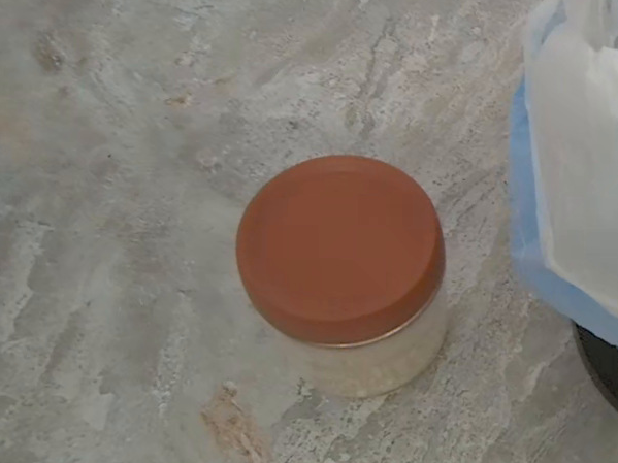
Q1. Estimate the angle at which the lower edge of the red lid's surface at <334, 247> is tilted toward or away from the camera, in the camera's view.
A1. 22° toward

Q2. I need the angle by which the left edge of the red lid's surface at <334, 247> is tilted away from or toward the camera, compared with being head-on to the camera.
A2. 10° away

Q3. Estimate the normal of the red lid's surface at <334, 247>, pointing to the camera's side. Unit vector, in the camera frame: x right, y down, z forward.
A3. (-0.18, -0.39, -0.90)

